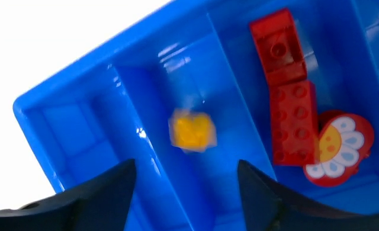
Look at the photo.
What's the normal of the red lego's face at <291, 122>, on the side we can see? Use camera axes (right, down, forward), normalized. x=-0.44, y=-0.08, z=-0.89
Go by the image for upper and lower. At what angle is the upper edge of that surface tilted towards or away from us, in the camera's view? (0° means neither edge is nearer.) 3 degrees away
